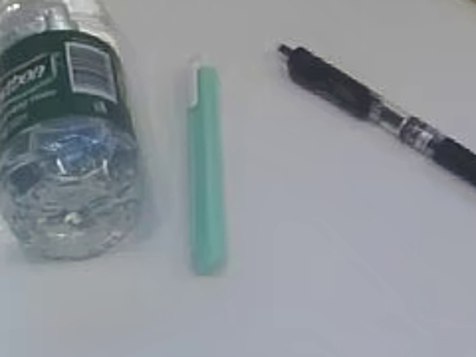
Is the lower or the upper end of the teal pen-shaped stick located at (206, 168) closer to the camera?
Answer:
The lower end
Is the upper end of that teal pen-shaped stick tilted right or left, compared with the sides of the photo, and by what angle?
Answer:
2 degrees left
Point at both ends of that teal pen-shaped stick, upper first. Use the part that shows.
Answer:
(203, 60) and (209, 274)
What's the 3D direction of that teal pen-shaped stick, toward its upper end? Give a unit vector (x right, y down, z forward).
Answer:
(-0.04, -0.78, 0.62)
